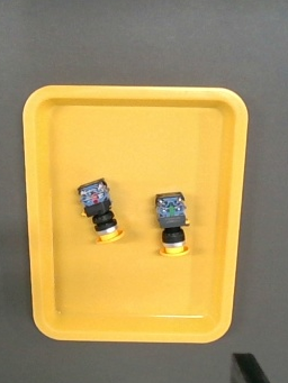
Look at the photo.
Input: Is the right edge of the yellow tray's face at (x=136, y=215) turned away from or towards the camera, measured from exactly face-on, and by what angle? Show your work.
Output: Normal (right, down, forward): [0.02, 0.21, -0.98]
Result: 0 degrees
